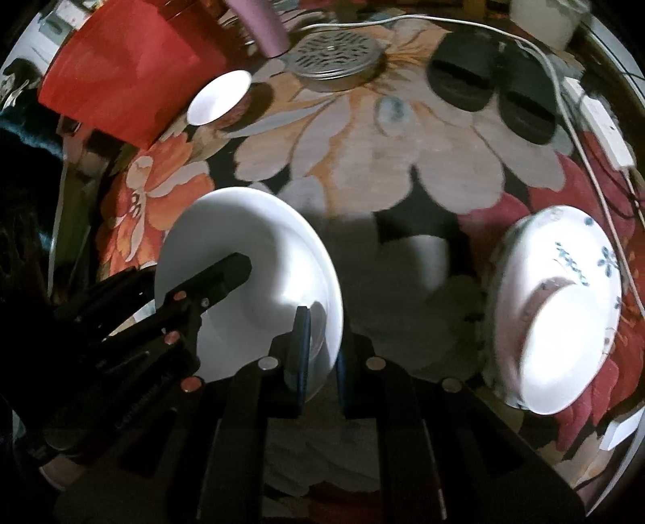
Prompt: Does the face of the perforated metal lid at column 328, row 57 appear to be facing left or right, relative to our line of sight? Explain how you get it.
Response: Normal (right, down, forward): [-0.26, -0.17, -0.95]
Result: left

